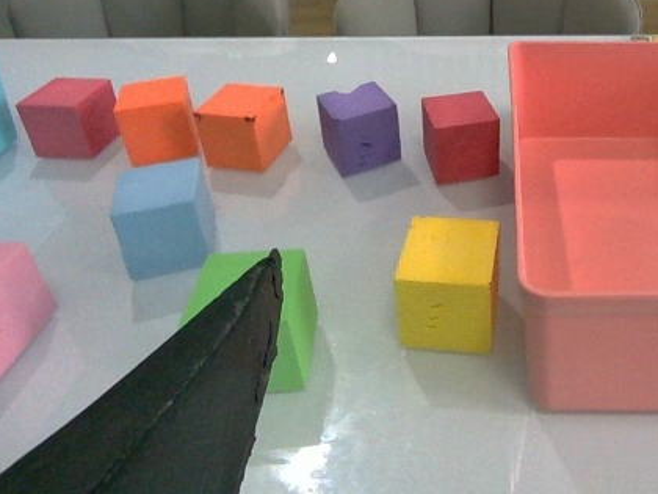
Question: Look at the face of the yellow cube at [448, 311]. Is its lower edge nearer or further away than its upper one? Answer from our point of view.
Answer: further away

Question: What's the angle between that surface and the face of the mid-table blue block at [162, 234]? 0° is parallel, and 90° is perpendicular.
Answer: 29 degrees

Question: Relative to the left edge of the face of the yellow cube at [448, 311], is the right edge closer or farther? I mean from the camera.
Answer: closer

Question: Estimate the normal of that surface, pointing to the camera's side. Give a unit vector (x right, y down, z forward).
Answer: x=-0.31, y=0.64, z=-0.70

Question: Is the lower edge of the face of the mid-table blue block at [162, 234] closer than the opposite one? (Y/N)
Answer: N

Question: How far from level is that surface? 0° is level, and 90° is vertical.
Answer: 88 degrees

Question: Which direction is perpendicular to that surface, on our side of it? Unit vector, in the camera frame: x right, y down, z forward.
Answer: x=0.19, y=0.64, z=-0.75

